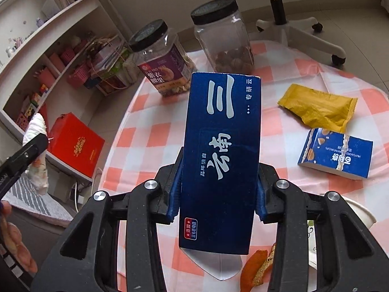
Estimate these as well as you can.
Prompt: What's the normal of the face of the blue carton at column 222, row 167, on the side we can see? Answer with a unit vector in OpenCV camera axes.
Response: (-0.17, 0.03, -0.98)

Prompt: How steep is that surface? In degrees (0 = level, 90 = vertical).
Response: 34°.

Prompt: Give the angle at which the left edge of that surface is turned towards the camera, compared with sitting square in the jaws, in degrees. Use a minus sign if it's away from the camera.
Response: -2

